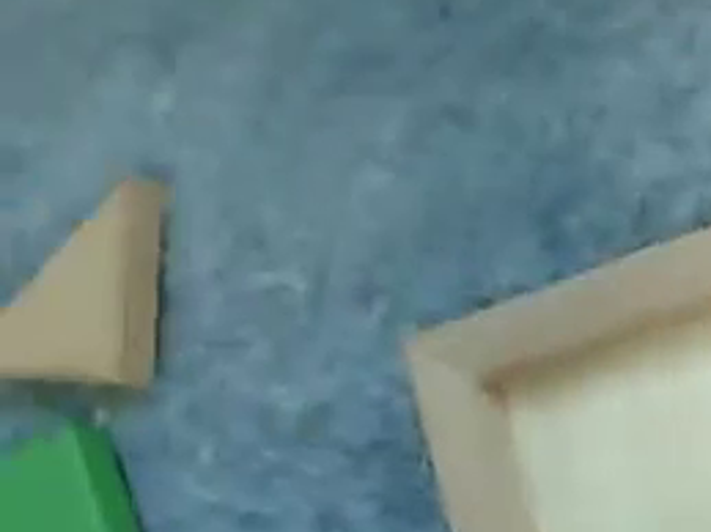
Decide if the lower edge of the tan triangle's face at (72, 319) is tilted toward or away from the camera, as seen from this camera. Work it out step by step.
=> Normal (right, down, forward): [-0.58, -0.18, -0.79]
Result: toward
